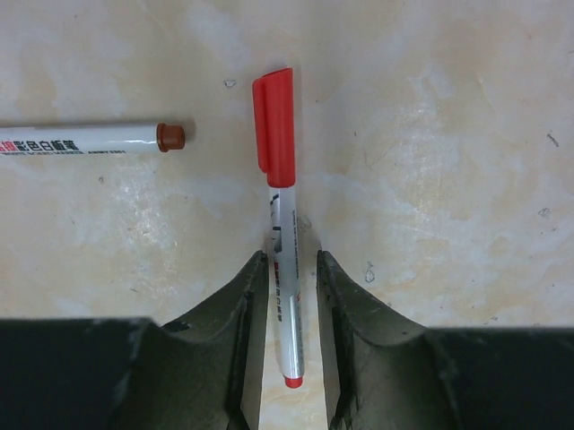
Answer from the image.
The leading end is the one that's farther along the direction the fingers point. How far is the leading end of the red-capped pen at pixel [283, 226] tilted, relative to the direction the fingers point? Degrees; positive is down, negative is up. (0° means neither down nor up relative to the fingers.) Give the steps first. Ends: upper [272, 69]; lower [295, 387]
Axis, lower to upper (right, down, forward): (-0.06, -0.95, -0.32)
Fingers: (0.02, -0.76, 0.65)
Result: -59
